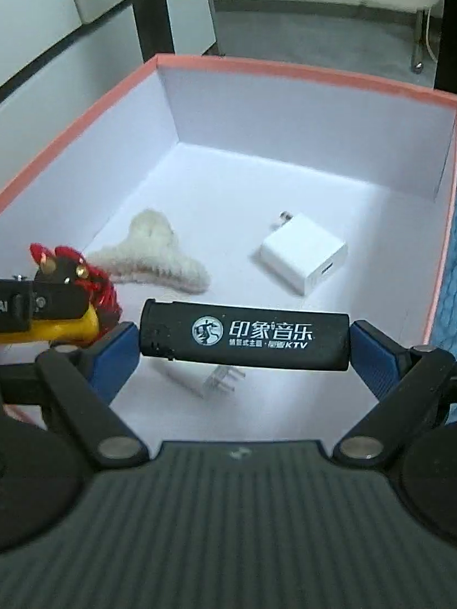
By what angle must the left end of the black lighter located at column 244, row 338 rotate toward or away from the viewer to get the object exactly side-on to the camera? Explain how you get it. Ends: left column 138, row 327; right column 351, row 344
Axis, right to left (right, down, forward): [-0.99, -0.08, 0.11]
Result: Turn it 4° toward the viewer.
